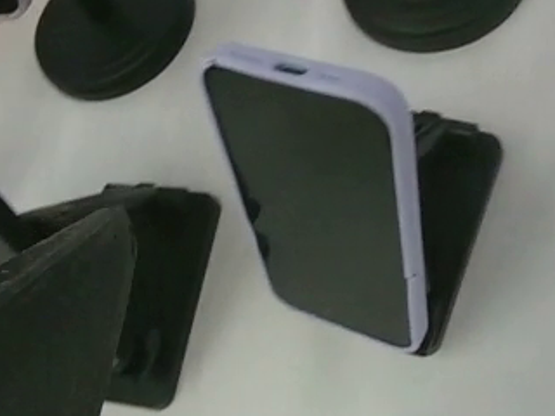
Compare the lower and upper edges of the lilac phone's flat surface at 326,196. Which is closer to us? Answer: upper
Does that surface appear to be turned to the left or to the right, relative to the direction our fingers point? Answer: left
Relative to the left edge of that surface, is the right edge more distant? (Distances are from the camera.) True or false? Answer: false
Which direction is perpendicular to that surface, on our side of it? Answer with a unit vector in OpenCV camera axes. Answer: [-0.48, 0.74, -0.48]
